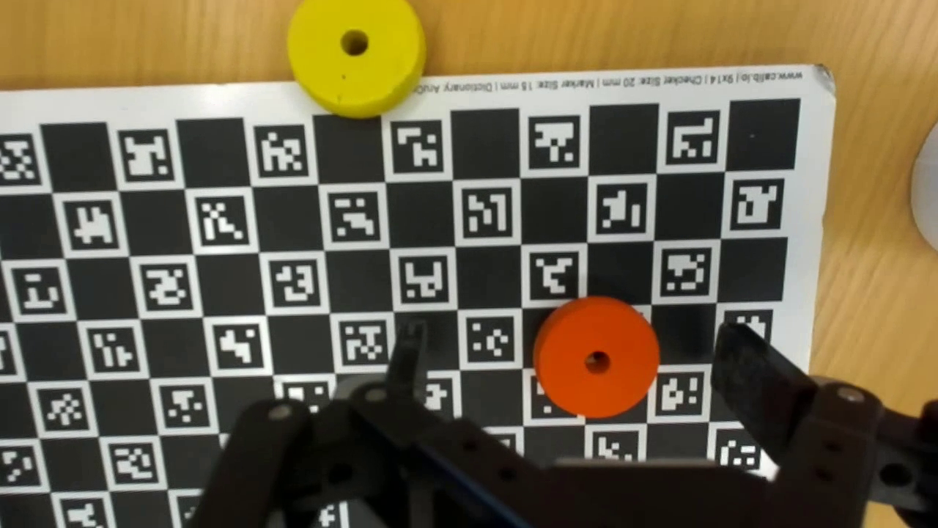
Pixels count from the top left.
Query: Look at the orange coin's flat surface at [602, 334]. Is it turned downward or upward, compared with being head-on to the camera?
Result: downward
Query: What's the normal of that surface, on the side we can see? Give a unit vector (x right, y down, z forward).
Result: (-0.01, 0.20, -0.98)
